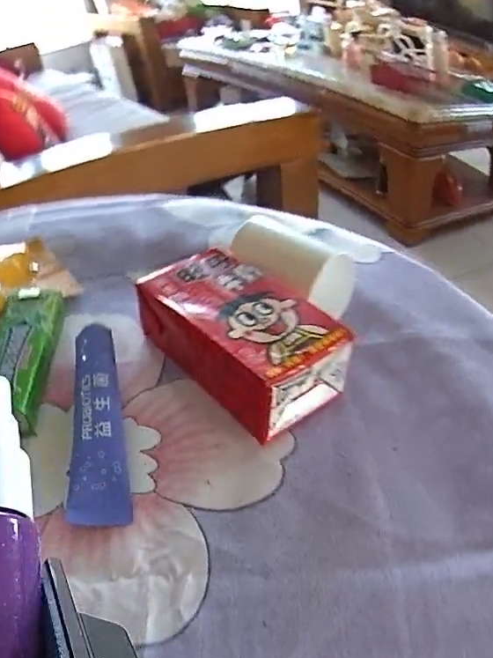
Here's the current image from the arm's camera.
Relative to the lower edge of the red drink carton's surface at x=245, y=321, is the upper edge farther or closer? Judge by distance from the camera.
farther
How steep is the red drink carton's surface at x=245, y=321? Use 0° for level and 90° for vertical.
1°
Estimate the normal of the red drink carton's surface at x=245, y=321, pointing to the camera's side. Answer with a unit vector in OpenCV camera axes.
x=0.00, y=-0.77, z=-0.64
